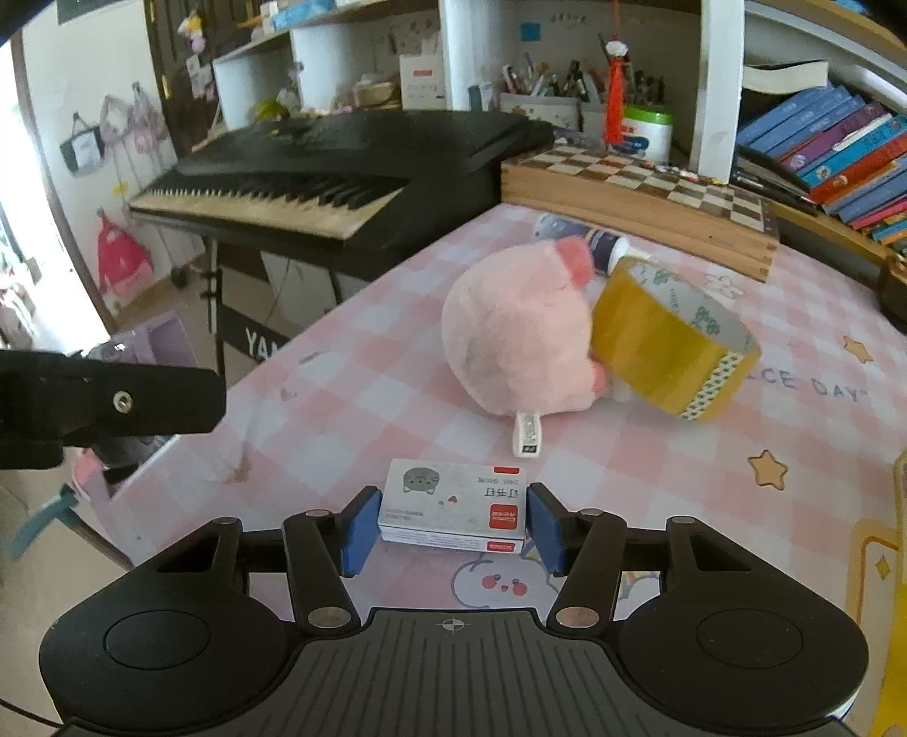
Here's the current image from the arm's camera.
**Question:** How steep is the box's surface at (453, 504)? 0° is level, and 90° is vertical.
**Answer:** 1°

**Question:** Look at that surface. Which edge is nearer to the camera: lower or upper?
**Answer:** Lower

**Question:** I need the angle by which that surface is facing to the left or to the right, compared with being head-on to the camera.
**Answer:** 4° left

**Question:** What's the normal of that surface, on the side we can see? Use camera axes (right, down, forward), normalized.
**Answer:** [-0.07, -0.71, -0.70]

